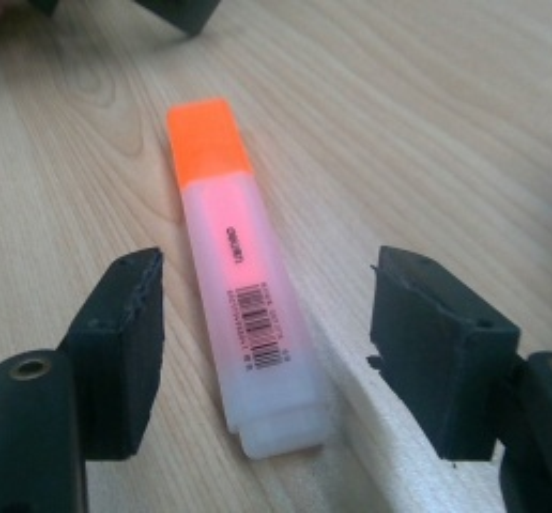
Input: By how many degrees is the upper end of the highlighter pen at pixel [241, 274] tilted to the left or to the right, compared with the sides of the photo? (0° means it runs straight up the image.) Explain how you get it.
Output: Ends: upper [192, 102]; lower [292, 451]
Result: Left by 16°.
